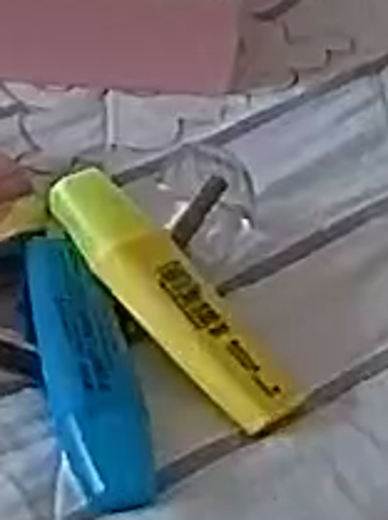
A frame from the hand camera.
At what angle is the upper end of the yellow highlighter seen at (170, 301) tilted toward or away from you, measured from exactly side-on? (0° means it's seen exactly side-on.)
13° away
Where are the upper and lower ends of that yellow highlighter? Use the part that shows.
(63, 176) and (280, 421)
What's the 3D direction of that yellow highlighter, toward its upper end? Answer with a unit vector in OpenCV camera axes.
[-0.62, -0.75, 0.23]
